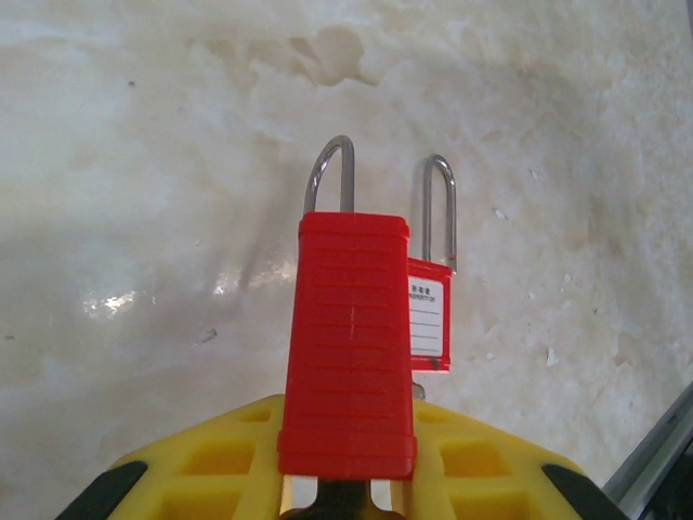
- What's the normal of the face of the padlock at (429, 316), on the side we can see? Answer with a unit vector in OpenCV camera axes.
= (0.59, -0.13, -0.80)
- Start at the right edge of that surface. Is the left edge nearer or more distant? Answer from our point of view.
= Nearer.
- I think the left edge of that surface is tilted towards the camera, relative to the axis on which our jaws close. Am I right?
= Yep.
